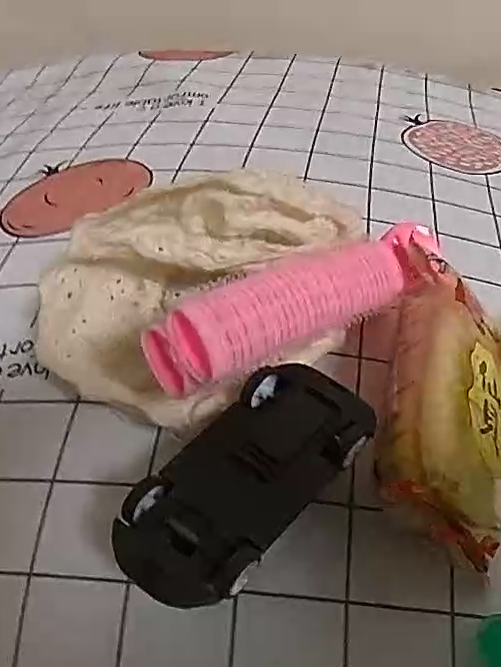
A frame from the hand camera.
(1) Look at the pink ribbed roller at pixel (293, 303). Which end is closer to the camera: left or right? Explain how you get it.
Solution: Ends: left (152, 371); right (440, 250)
Axis, right to left (right, down, forward): [-0.67, 0.33, -0.67]
Result: Left
